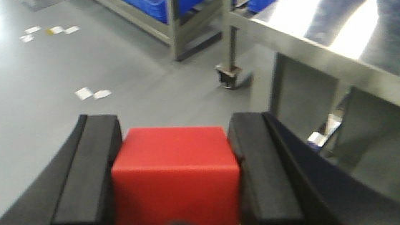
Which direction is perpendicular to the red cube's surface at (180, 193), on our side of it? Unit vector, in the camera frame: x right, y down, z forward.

x=0.07, y=0.41, z=-0.91

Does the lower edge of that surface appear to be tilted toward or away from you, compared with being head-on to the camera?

away

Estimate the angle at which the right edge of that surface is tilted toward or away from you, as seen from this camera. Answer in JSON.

{"direction": "away", "degrees": 2}

